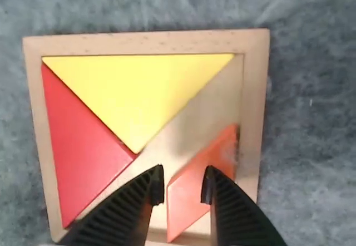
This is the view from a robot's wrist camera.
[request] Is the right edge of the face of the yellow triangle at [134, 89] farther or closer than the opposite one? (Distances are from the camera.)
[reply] Closer.
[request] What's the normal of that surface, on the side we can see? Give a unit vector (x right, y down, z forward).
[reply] x=-0.23, y=0.25, z=-0.94
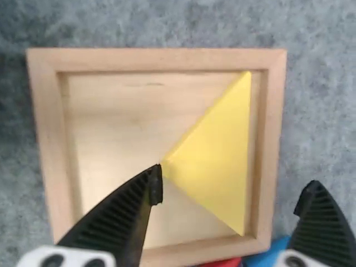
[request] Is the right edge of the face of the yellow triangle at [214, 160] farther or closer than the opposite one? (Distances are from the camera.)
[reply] Farther.
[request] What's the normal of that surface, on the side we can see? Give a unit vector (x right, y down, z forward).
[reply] x=0.16, y=0.20, z=-0.97
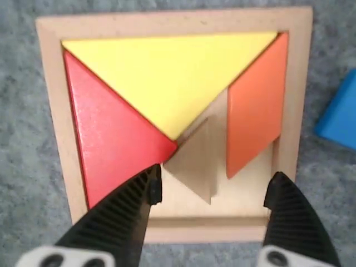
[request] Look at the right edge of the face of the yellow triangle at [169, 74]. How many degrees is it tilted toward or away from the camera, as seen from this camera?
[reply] 5 degrees toward.
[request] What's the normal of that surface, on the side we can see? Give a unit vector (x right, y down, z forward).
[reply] x=-0.05, y=0.28, z=-0.96
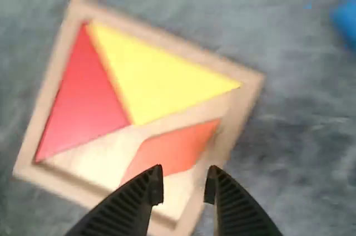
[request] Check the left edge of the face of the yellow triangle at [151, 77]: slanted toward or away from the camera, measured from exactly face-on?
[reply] Away.
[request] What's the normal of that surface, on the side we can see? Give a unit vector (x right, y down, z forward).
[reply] x=-0.09, y=0.09, z=-0.99
